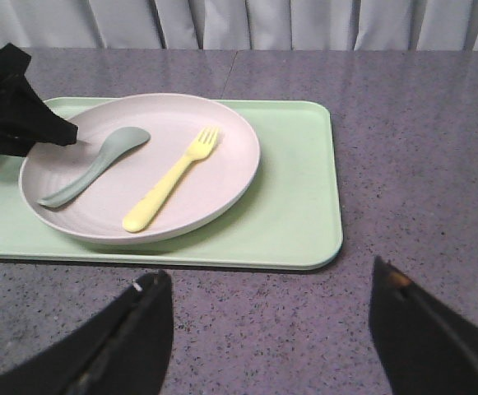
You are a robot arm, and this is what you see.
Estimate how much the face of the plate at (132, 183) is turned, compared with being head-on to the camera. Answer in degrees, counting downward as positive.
-51
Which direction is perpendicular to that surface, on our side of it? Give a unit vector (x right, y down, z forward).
x=-0.05, y=-0.74, z=-0.67
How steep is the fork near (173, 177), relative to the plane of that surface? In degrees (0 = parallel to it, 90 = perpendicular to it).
0°.
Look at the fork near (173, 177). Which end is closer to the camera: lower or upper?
Lower.
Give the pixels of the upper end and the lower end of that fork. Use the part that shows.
(216, 126) and (127, 231)
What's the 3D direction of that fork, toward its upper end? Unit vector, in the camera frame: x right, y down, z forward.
x=0.39, y=-0.63, z=0.67
